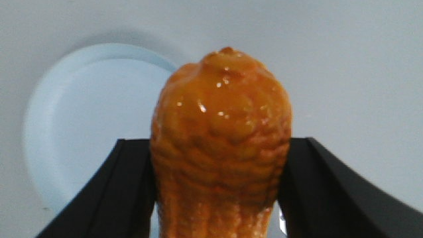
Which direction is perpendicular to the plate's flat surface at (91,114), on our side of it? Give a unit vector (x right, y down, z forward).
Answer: [-0.11, 0.18, -0.98]
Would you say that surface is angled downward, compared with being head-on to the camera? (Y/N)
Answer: Y
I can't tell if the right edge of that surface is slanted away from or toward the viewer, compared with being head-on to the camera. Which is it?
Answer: Toward
